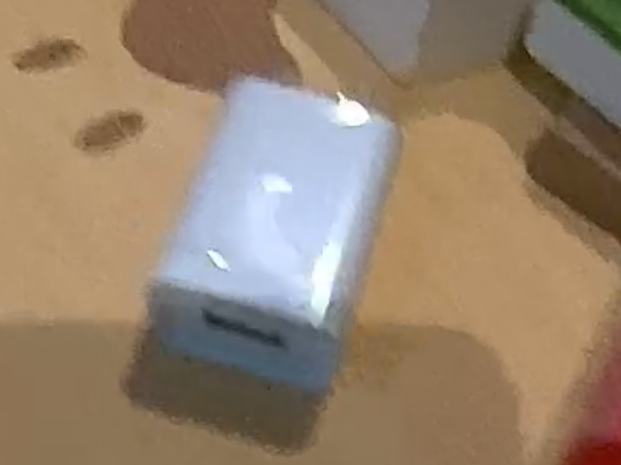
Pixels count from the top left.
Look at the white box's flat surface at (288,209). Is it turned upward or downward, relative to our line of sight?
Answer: up
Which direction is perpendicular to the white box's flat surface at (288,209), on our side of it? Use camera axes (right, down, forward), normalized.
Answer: x=0.12, y=-0.59, z=-0.80
